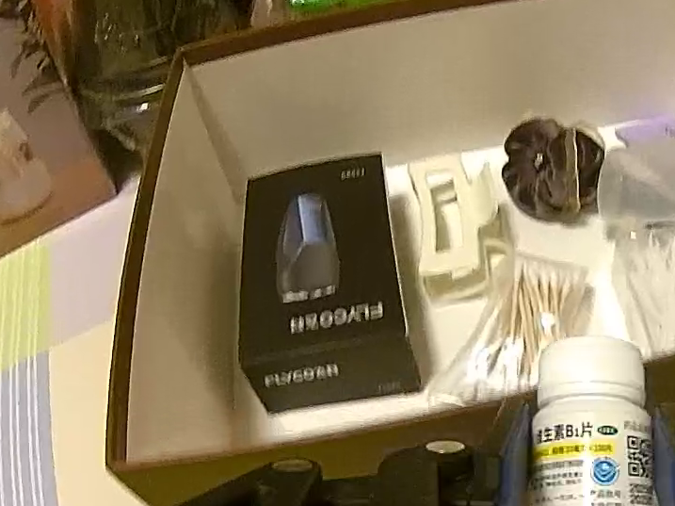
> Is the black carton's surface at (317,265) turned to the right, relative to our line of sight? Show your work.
Normal (right, down, forward): (-0.20, -0.66, -0.72)
Result: no
